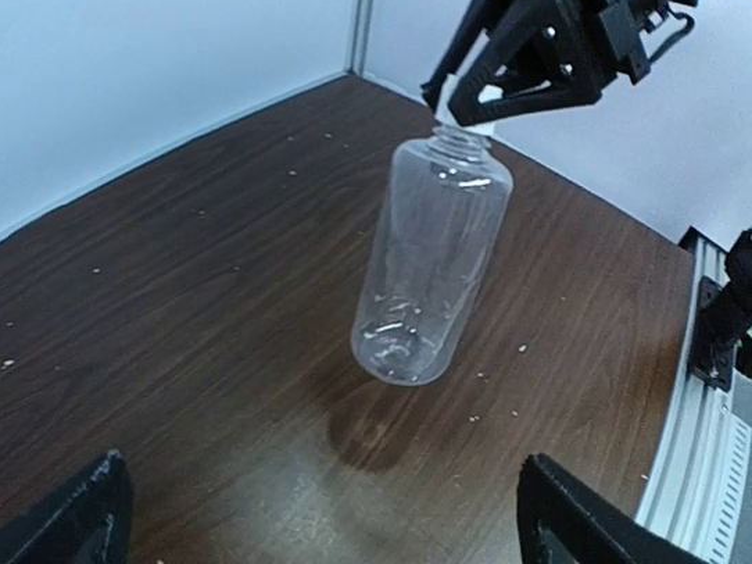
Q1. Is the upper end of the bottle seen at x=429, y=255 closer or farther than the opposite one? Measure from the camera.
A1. Closer.

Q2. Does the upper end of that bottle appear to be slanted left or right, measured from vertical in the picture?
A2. Right.

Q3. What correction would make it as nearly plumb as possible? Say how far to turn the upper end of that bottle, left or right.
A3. Turn it right by 4 deg.

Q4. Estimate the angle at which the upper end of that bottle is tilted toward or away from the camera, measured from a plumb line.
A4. Away from the camera by 17 deg.

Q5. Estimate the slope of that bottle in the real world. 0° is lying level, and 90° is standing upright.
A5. 73 deg.

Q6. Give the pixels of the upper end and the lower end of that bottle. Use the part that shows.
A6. x=461, y=126 and x=392, y=383

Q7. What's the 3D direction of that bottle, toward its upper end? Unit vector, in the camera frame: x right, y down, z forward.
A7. [0.19, -0.84, -0.50]

